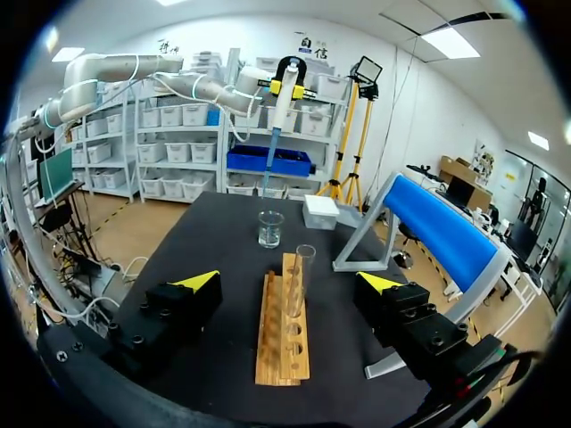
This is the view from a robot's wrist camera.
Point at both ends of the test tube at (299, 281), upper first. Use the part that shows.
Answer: (307, 244) and (290, 317)
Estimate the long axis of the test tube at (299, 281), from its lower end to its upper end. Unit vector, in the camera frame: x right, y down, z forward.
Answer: x=0.10, y=-0.87, z=-0.48
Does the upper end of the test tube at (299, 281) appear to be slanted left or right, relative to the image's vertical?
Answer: Right.
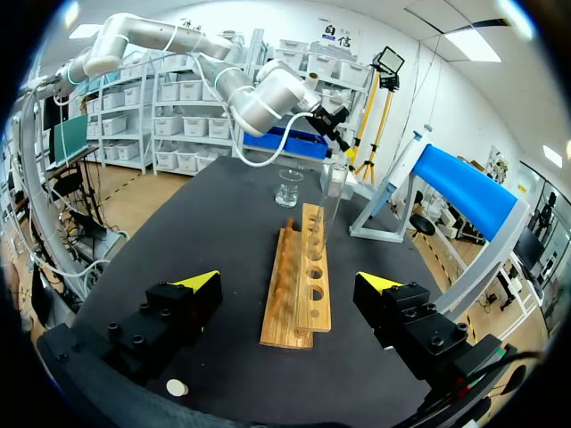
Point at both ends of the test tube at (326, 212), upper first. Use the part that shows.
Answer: (341, 164) and (309, 259)
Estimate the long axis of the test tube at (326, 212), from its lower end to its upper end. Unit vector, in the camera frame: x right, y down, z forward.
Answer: x=0.16, y=-0.82, z=-0.55
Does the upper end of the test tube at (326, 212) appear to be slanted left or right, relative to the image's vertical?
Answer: Right.
